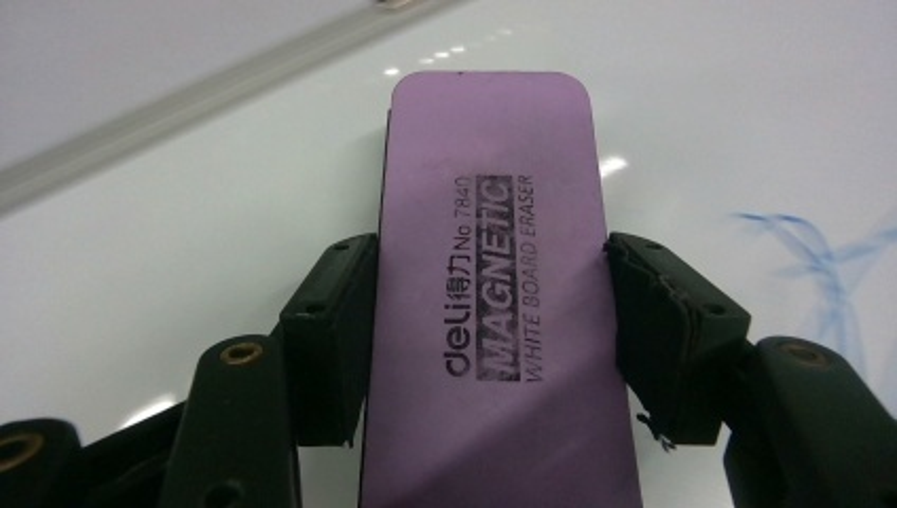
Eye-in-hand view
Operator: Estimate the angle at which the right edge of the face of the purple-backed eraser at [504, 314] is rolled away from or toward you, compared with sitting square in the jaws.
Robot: 0°.
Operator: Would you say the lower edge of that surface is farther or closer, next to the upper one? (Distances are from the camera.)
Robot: Closer.
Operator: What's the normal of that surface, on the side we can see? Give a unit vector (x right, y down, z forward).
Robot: [0.00, -0.35, -0.94]
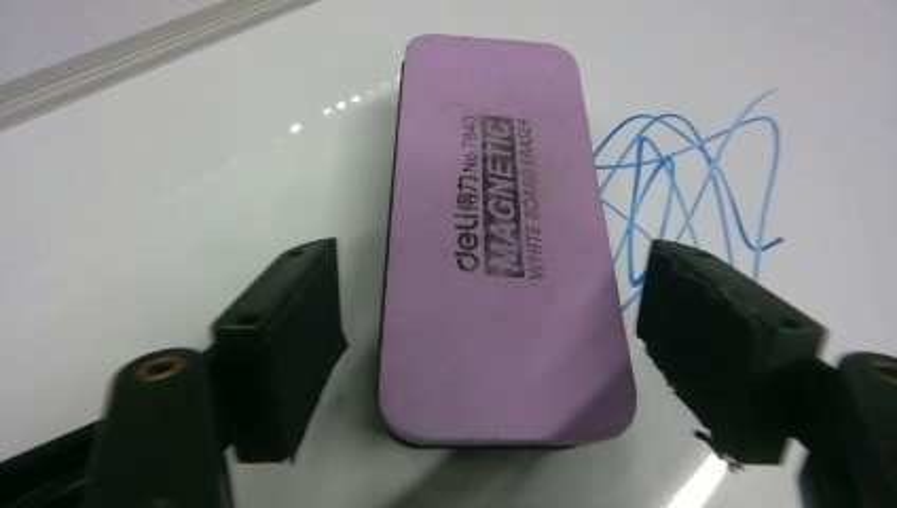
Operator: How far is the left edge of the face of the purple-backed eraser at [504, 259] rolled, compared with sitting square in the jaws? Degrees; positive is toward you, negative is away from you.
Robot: 6
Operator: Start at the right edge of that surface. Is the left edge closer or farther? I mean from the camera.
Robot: Closer.
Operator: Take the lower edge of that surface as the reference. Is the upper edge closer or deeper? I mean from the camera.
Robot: Deeper.
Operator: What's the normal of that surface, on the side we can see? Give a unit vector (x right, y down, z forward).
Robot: [0.10, -0.44, -0.89]
